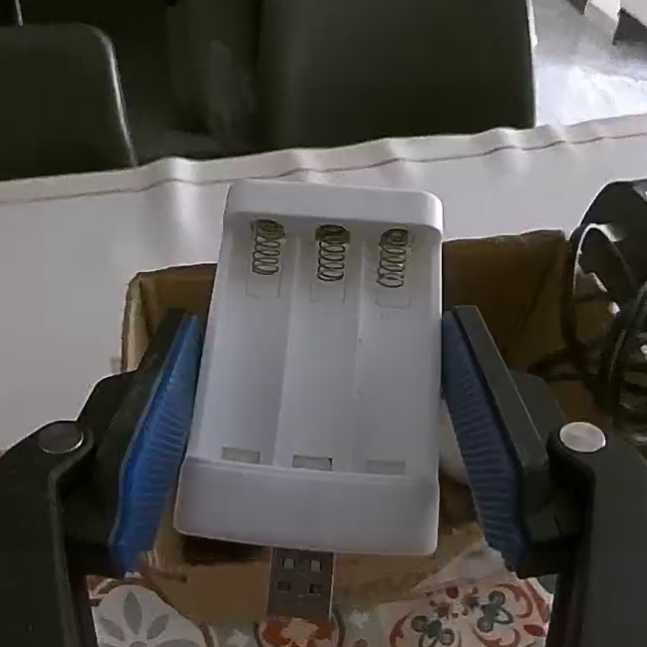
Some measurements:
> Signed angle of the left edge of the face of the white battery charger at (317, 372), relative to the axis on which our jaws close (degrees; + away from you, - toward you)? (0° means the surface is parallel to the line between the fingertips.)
3
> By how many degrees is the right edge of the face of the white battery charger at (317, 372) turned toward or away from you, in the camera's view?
toward by 2°
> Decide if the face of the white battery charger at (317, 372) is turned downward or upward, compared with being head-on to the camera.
up
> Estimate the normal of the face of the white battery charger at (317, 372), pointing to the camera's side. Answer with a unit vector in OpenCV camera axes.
(-0.02, -0.36, -0.93)
